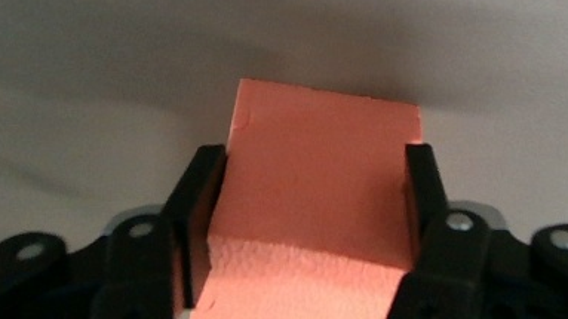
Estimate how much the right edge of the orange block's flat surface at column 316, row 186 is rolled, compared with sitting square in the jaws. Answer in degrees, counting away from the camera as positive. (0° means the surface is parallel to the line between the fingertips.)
9

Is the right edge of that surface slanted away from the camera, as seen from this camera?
Yes.

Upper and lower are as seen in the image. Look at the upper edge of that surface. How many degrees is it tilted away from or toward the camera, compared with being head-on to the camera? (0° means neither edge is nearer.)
43 degrees away.

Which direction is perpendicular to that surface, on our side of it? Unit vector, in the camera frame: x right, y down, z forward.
x=0.07, y=-0.70, z=-0.71

